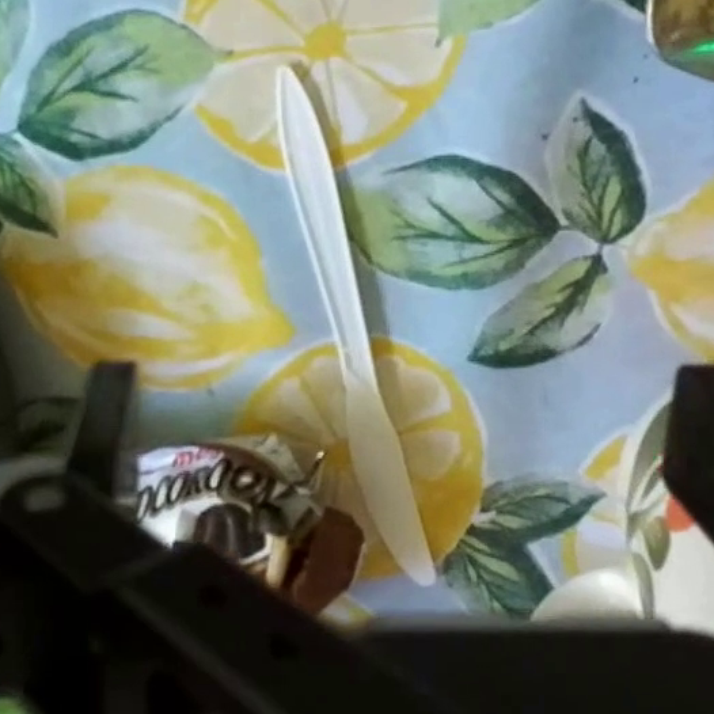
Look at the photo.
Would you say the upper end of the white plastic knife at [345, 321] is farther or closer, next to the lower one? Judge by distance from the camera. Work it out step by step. Ends: upper [286, 65]; lower [407, 588]
Axis, lower to upper (right, down, forward): [-0.21, -0.93, -0.32]
Result: closer
